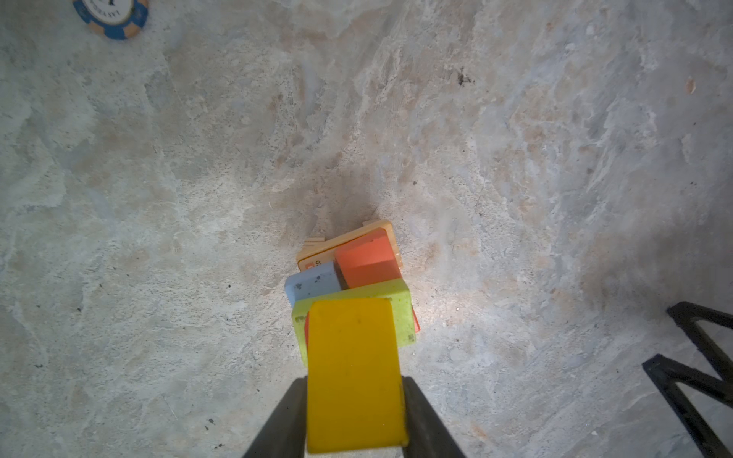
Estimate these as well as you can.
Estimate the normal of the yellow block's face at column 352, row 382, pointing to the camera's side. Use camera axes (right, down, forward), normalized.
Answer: x=0.06, y=-0.51, z=-0.86
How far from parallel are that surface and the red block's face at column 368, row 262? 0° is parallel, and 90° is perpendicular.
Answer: 40 deg
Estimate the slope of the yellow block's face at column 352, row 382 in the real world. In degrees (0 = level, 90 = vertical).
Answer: 43 deg
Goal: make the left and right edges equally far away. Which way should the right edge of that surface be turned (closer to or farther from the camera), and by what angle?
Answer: Turn it closer to the camera by 1 deg
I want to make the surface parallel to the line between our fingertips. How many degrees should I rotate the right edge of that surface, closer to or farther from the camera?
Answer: 0 deg
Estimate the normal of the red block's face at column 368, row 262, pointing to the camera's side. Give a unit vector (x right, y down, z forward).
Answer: x=0.10, y=0.16, z=-0.98
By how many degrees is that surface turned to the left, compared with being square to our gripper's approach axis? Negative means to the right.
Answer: -3
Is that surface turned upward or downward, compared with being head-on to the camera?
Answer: Down
